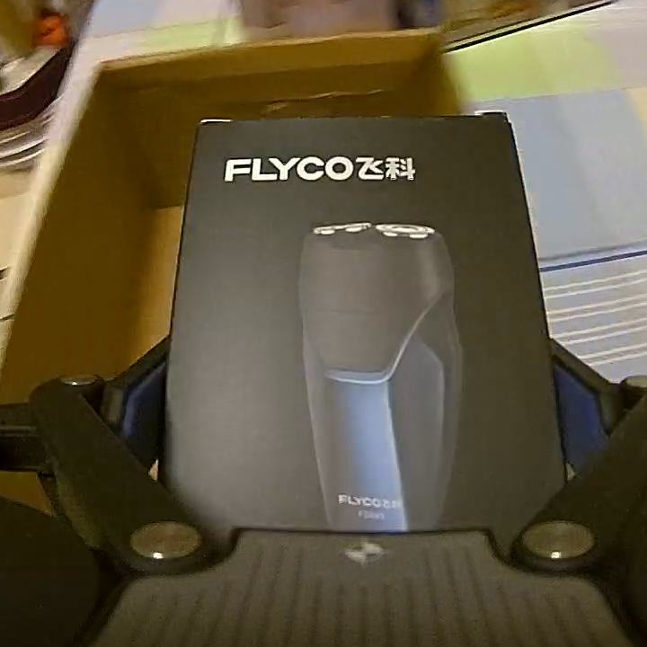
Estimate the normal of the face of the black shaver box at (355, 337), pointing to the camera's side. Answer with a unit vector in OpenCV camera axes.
(-0.04, -0.38, -0.92)
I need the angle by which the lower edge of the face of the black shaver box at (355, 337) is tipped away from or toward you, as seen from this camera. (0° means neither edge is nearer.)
21° toward
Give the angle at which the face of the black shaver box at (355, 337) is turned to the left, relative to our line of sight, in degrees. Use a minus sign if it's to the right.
0
